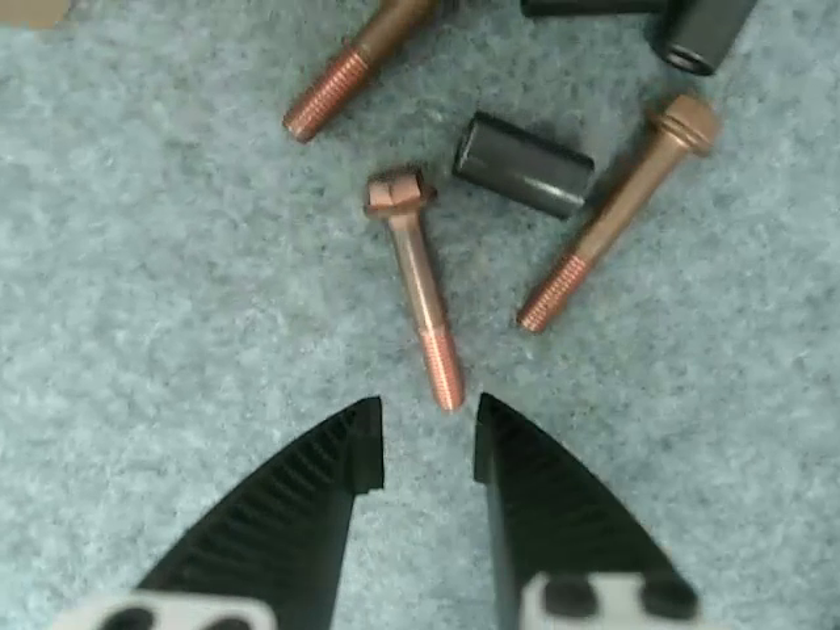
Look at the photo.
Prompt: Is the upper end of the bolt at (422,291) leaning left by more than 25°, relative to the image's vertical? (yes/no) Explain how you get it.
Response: Ends: upper (389,170); lower (455,410)
Result: no

